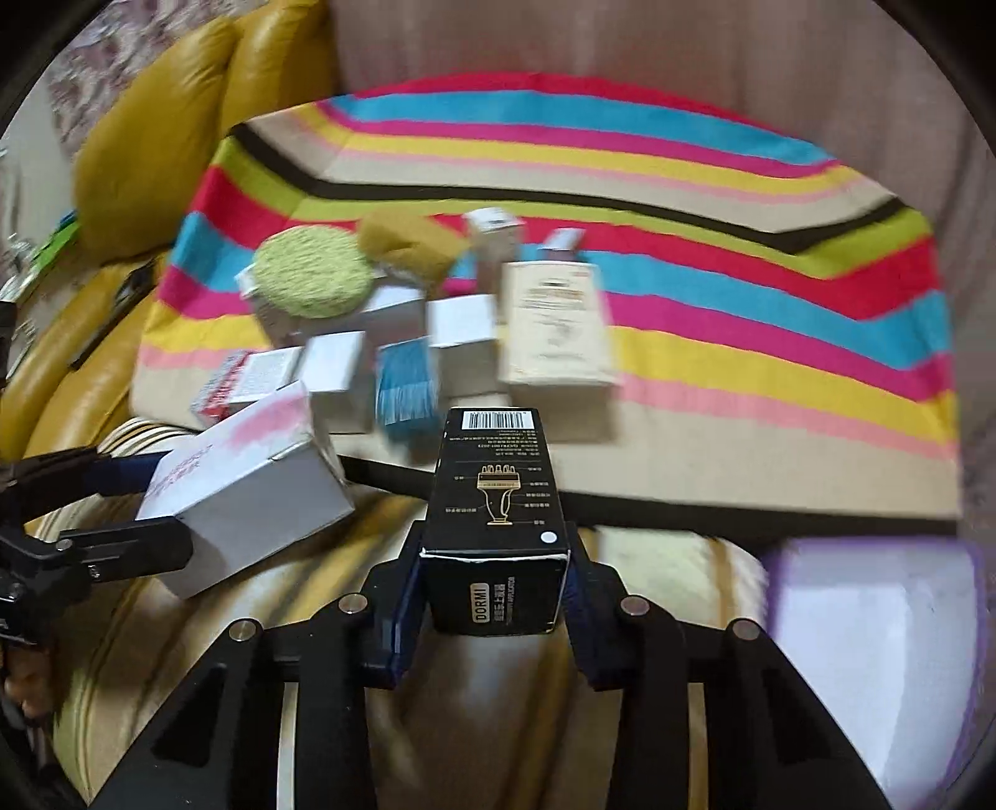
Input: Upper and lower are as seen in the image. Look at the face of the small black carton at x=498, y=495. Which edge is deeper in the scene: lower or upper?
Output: the upper edge
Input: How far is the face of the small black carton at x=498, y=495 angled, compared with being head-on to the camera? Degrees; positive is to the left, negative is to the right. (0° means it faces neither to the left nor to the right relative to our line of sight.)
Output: 0
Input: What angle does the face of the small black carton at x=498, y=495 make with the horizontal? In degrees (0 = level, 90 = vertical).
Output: 23°
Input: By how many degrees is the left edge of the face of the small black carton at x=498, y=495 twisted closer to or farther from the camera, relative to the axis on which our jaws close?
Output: farther from the camera by 1°
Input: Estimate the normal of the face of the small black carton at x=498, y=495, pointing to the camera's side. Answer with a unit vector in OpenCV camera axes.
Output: x=0.00, y=-0.87, z=-0.50
